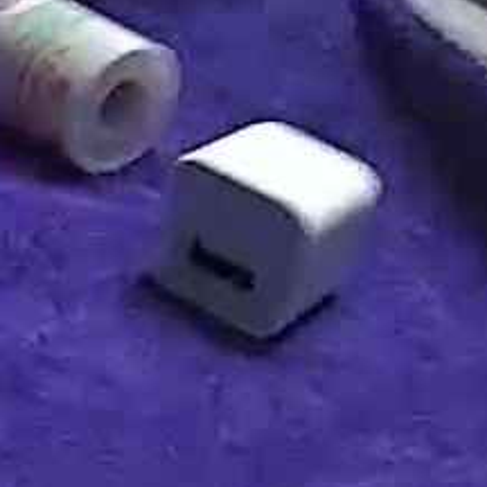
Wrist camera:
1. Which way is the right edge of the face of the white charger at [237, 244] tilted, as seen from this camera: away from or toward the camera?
toward the camera
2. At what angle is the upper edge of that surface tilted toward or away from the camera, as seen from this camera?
12° toward the camera
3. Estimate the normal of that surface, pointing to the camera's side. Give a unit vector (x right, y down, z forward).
[-0.40, 0.20, -0.89]
